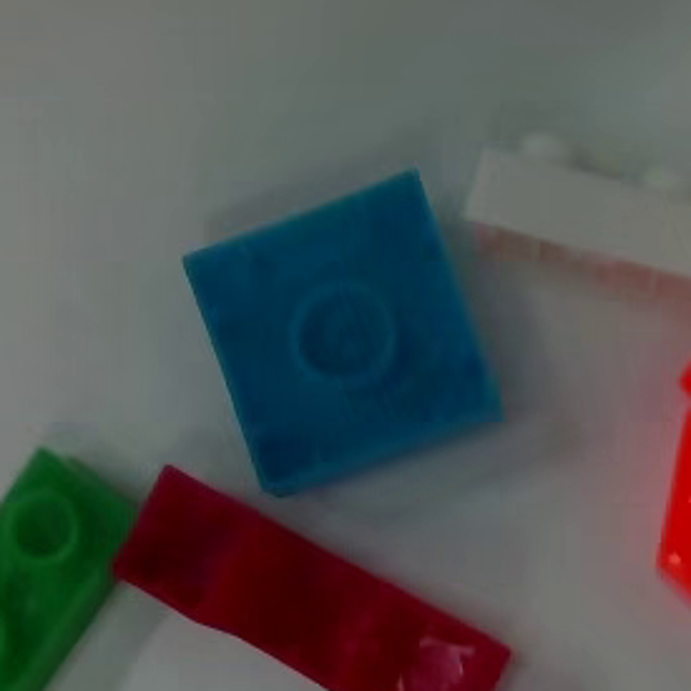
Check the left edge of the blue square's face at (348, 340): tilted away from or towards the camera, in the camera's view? Away
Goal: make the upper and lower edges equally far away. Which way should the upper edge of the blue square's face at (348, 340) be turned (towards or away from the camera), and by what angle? Turn it 13° towards the camera
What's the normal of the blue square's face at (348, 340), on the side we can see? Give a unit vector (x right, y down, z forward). [-0.19, -0.21, -0.96]
